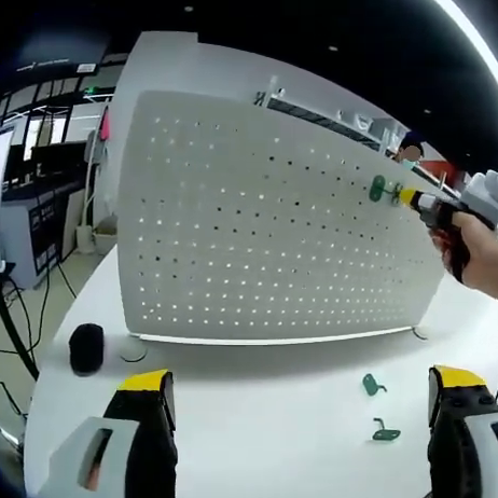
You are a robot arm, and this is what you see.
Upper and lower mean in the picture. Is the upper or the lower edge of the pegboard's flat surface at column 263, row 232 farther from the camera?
The lower edge.

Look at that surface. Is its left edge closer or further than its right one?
Closer.

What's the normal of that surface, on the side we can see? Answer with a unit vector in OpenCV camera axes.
x=0.16, y=0.37, z=-0.91

